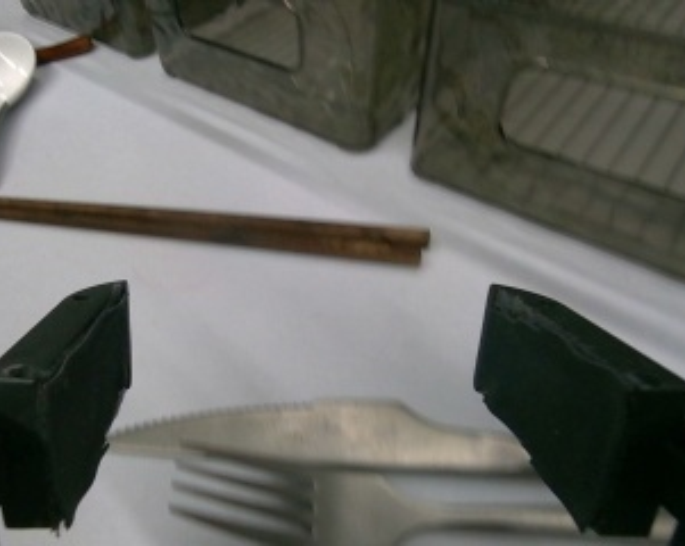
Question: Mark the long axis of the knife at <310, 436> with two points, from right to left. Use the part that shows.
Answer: <528, 445> and <111, 427>

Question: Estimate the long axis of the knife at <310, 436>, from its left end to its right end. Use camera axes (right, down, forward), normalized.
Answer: x=1.00, y=-0.01, z=0.02

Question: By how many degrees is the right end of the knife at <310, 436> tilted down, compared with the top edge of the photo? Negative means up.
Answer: 2

